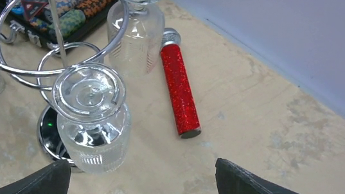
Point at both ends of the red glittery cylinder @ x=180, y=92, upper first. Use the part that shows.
x=169, y=44 and x=189, y=137
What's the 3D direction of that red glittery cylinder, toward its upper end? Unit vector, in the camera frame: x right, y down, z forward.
(-0.18, -0.85, 0.50)
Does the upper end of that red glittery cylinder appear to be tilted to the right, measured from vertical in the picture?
Nope
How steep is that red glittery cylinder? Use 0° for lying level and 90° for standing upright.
2°
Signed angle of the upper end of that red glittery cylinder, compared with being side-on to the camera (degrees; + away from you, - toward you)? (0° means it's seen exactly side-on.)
32
